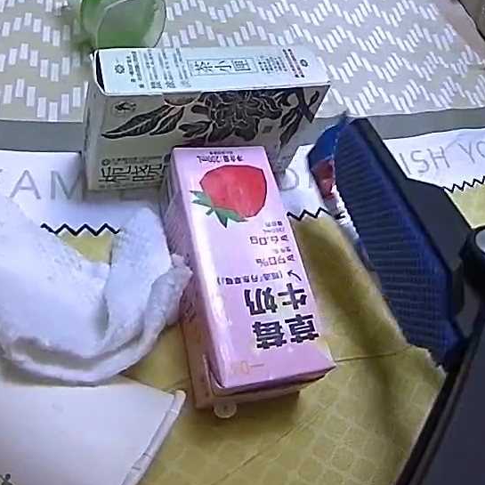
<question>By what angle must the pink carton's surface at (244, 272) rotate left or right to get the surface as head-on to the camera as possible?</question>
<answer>Turn it 19 deg left.</answer>
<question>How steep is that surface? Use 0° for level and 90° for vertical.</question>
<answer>1 deg.</answer>
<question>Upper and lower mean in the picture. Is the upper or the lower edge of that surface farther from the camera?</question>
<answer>Upper.</answer>
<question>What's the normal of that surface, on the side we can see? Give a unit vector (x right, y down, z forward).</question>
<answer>(0.29, -0.49, -0.82)</answer>
